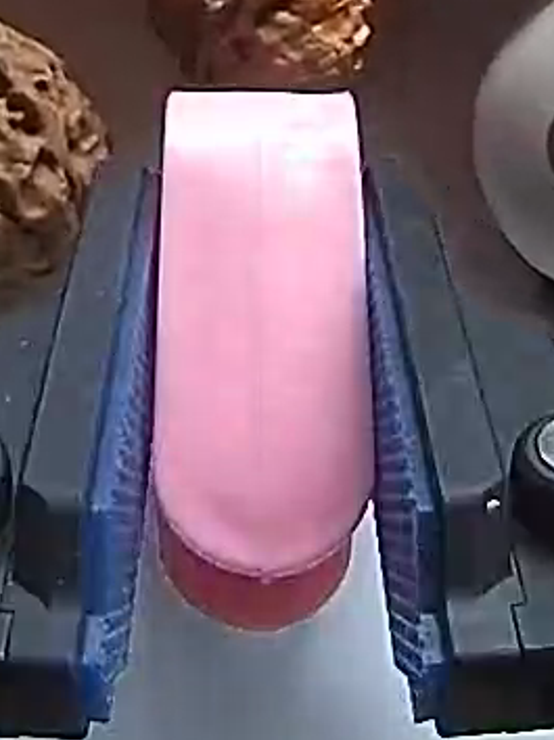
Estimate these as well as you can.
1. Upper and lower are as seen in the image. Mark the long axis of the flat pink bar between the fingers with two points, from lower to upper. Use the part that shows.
(258, 630) and (266, 88)
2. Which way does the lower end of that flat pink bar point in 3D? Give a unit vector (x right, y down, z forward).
x=-0.01, y=0.96, z=-0.27
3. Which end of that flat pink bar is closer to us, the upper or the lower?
the lower end
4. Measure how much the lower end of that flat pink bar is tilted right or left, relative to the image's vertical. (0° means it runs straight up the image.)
1 degree left
